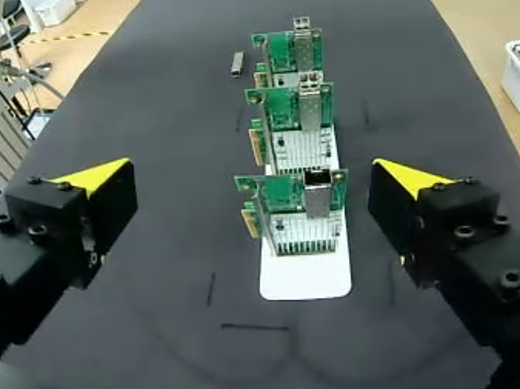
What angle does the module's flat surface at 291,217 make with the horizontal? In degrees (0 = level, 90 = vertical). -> 85°
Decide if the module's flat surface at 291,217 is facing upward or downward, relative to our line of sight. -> downward
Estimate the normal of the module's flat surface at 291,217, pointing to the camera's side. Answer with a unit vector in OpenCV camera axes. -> x=0.00, y=0.82, z=-0.58
